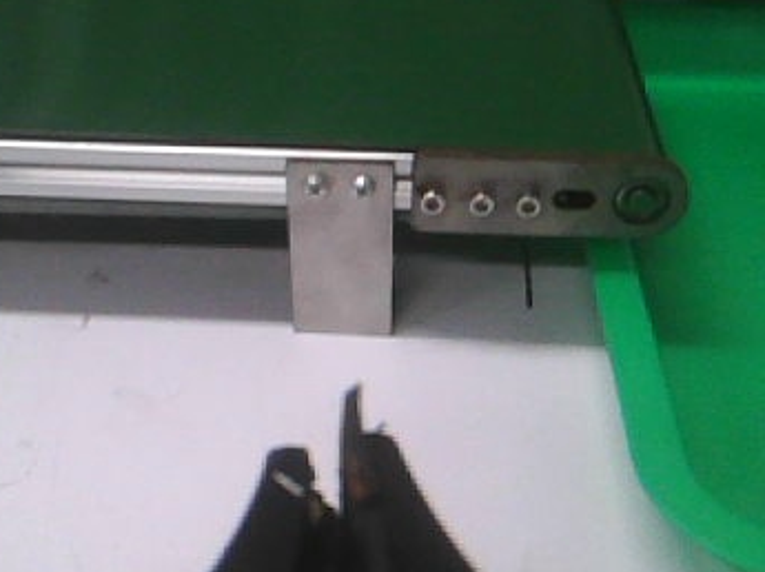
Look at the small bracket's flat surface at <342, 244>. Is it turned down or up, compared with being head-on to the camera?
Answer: Down.
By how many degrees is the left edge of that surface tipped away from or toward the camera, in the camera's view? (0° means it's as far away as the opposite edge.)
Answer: 5° away.
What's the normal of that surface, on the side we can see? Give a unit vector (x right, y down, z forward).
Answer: (-0.05, 0.61, -0.79)
